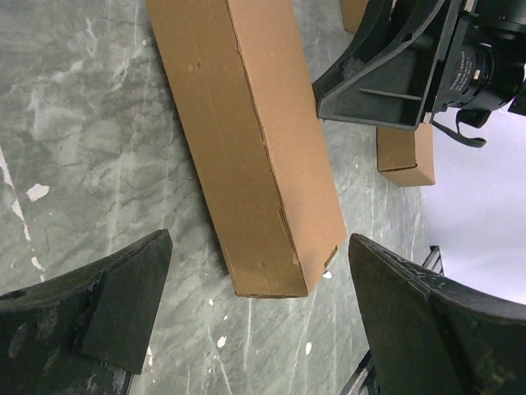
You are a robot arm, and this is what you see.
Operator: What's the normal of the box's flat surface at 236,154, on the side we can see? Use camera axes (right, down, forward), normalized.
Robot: [-0.42, 0.28, -0.86]
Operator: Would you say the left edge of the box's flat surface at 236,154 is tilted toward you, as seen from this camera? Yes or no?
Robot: no
